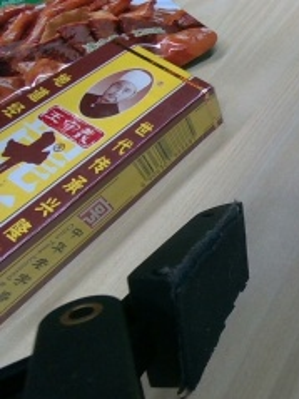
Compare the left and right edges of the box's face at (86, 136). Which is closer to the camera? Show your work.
Normal (right, down, forward): [-0.35, -0.50, -0.79]
Result: the right edge
